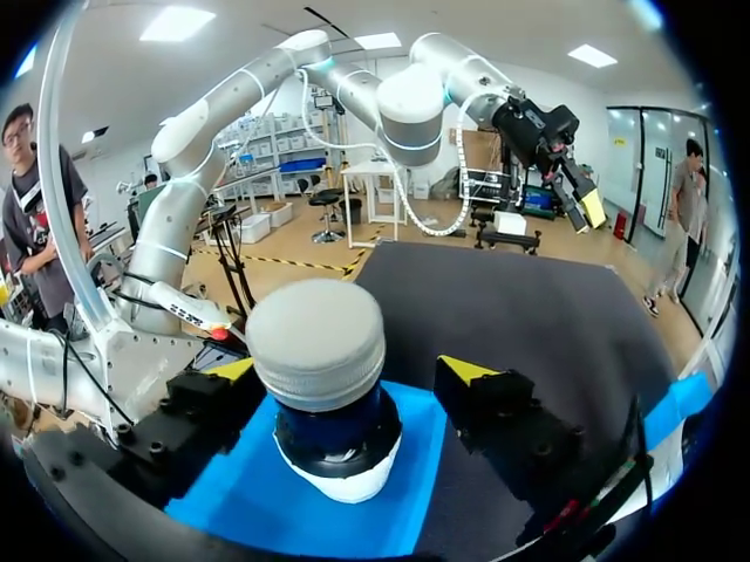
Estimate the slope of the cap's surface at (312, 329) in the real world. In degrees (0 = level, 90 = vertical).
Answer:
10°
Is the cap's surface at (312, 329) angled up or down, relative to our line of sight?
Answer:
Up
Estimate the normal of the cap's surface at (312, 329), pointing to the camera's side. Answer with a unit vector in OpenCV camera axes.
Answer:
[0.06, -0.75, -0.66]
